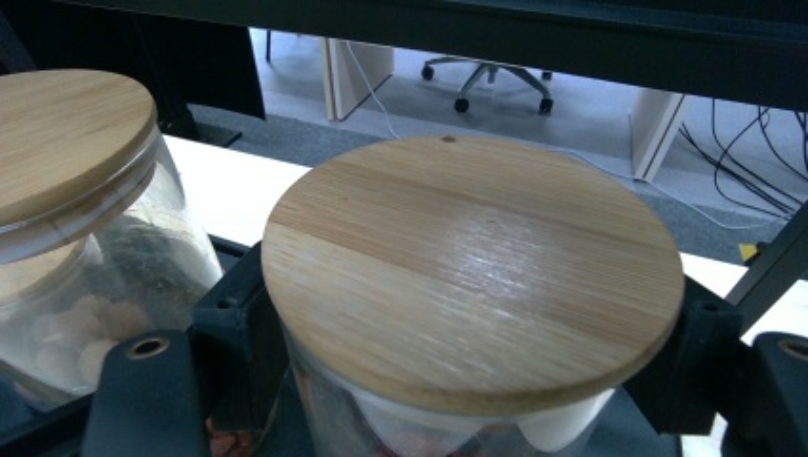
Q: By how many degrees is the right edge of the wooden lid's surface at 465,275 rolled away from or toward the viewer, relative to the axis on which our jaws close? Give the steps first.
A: Normal (right, down, forward): x=0.01, y=-0.75, z=-0.66
Line between the fingertips: x=1.00, y=0.01, z=0.01
Result: 0°
